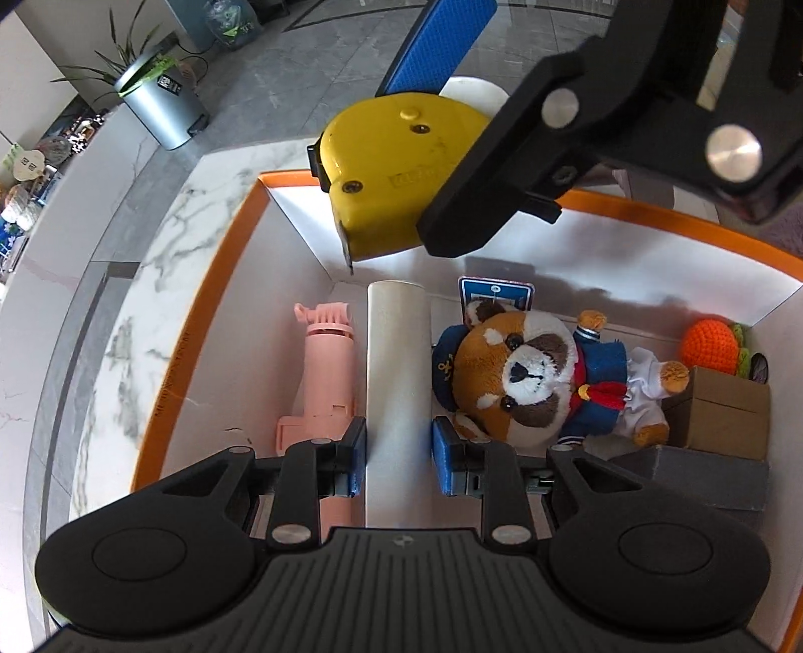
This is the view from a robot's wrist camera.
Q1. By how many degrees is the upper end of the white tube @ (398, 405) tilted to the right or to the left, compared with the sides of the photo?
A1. 1° to the left.

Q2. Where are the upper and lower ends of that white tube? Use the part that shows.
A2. (397, 280) and (400, 528)

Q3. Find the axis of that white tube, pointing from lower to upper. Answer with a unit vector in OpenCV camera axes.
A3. [-0.01, -0.98, 0.19]

